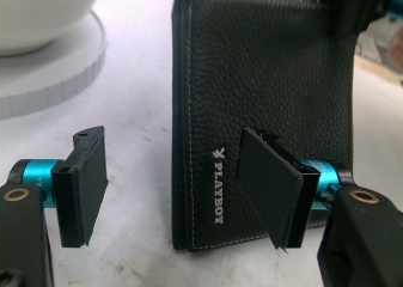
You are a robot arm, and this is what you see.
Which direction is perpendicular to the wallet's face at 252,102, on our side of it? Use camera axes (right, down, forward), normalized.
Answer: (0.46, 0.05, -0.89)
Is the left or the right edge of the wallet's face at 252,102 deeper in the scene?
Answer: The right edge.
